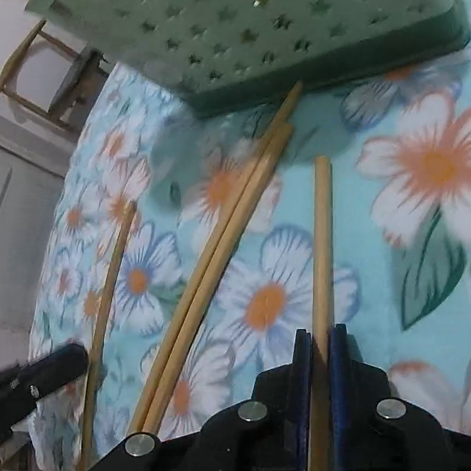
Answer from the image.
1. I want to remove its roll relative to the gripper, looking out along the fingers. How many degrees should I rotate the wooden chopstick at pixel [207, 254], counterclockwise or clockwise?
turn it counterclockwise by 27 degrees
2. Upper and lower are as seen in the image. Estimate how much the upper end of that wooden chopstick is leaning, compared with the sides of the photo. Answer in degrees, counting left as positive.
-25
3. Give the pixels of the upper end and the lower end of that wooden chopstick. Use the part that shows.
[299, 81] and [133, 433]
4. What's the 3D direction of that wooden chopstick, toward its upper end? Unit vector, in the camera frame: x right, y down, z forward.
[0.44, -0.90, 0.00]
